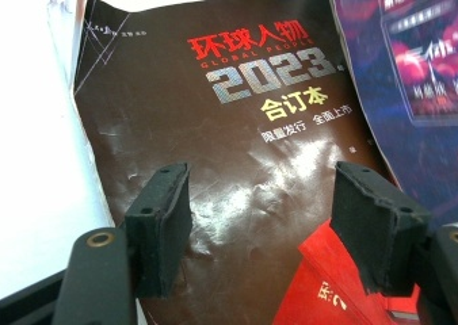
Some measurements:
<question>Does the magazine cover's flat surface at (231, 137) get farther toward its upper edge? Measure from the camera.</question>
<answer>Yes</answer>
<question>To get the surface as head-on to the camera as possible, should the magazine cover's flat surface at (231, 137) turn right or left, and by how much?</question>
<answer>Turn it left by 10°</answer>
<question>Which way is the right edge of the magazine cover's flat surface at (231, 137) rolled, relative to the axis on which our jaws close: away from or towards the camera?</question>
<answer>Away from the camera</answer>
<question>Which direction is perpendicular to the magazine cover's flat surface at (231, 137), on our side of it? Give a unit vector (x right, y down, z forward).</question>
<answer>x=0.14, y=-0.47, z=-0.87</answer>
